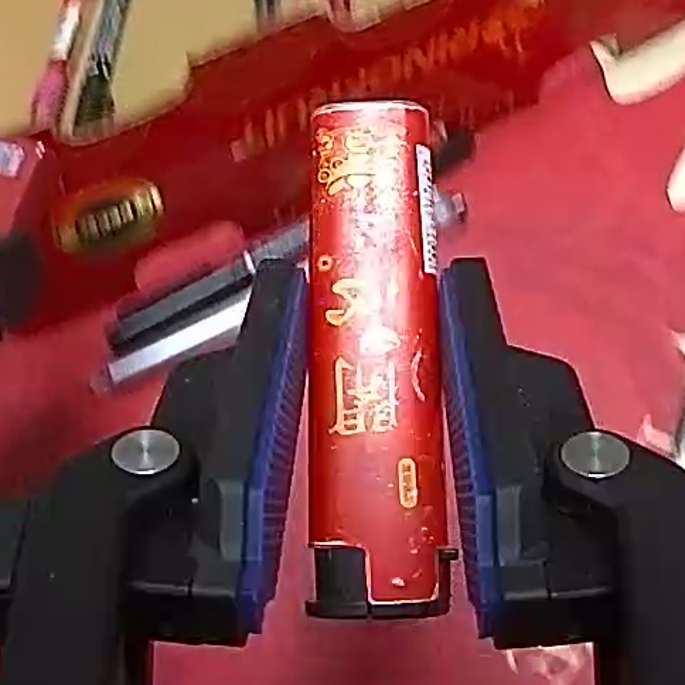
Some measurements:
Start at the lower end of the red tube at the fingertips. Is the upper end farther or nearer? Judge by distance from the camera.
farther
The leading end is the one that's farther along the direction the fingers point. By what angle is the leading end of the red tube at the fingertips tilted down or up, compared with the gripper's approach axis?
up by 42°
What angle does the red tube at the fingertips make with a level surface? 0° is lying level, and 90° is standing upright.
10°
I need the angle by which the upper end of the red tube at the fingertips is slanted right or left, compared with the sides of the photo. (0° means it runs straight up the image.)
left by 1°
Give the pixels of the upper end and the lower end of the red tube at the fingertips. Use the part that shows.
x=372, y=102 and x=377, y=617
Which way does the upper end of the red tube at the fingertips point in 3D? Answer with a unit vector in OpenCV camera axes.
(0.01, -0.97, 0.25)
